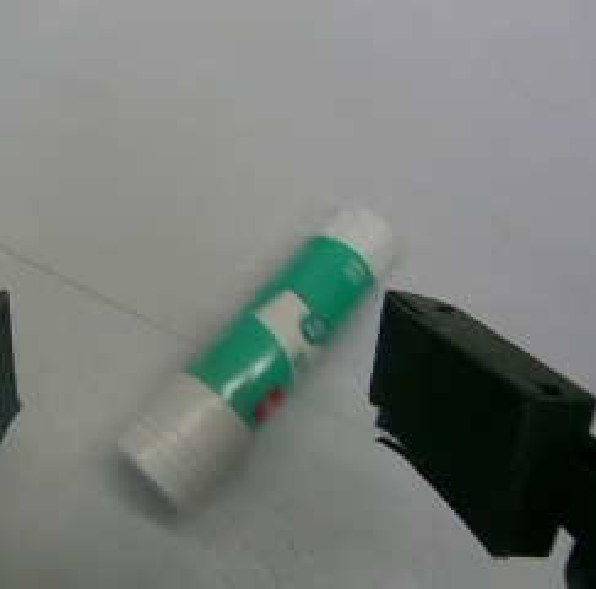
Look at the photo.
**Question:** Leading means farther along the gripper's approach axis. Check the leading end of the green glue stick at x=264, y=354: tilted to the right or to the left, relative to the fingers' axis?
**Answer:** right

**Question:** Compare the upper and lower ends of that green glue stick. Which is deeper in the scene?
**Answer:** upper

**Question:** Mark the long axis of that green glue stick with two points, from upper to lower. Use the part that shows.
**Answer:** x=382, y=219 and x=150, y=484

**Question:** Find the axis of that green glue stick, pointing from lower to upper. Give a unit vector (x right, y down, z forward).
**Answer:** (0.58, -0.68, 0.45)

